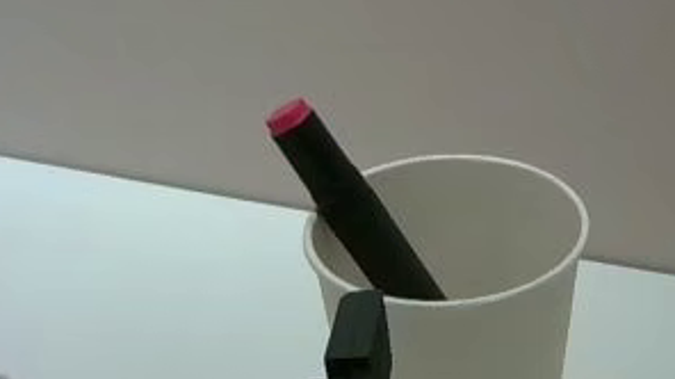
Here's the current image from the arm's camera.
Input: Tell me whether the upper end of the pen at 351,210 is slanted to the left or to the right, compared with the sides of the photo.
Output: To the left
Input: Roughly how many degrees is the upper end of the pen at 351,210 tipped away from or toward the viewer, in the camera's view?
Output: 15 degrees toward the viewer
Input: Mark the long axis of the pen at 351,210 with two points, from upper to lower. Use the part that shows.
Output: 279,108 and 424,312
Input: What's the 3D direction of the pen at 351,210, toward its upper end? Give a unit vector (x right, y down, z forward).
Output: x=-0.56, y=-0.80, z=-0.23
